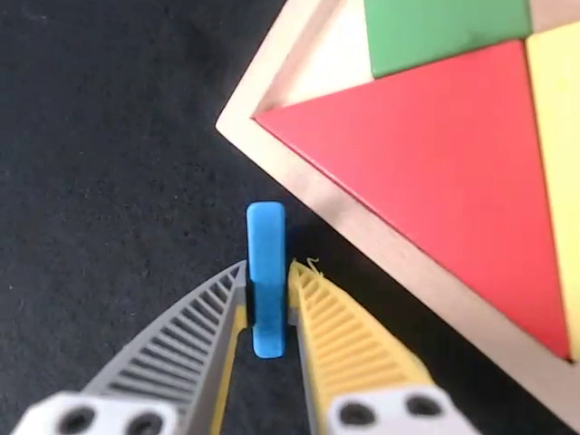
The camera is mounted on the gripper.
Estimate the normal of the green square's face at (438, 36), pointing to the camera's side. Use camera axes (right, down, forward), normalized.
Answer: x=-0.44, y=-0.05, z=-0.89
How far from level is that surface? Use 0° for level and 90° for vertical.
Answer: 3°
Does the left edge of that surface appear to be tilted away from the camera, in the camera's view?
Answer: Yes
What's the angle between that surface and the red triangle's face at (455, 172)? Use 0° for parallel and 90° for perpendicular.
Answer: 1°
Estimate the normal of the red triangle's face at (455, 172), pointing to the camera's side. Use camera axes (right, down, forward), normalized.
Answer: x=-0.46, y=-0.04, z=-0.89
